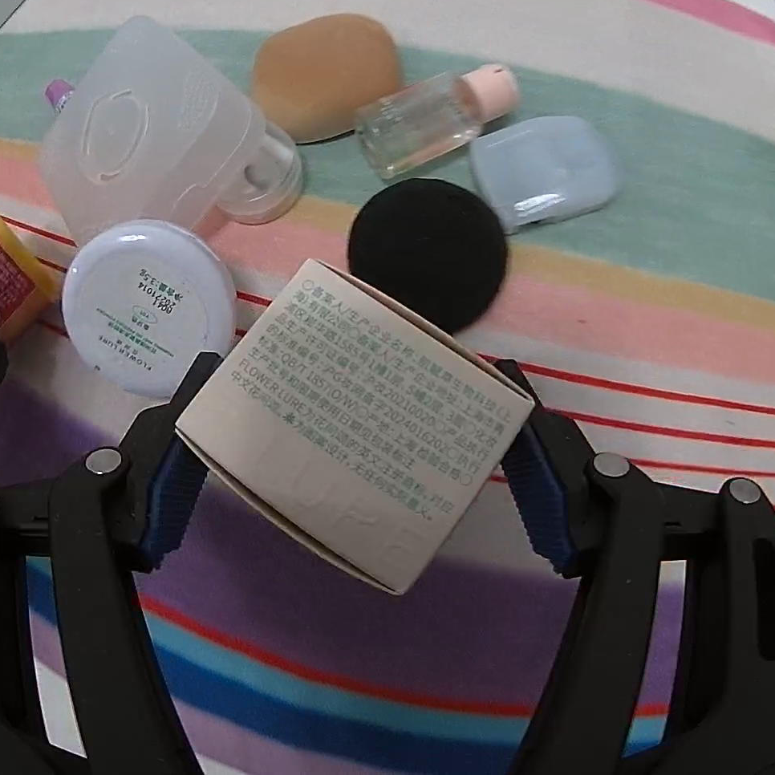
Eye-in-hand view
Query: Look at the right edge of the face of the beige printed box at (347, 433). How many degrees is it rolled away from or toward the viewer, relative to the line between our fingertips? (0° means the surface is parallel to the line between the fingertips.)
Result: toward the viewer by 3 deg
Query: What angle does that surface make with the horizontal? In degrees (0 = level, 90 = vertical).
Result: 4 deg
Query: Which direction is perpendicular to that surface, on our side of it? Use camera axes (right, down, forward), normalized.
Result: [0.02, -0.11, -0.99]
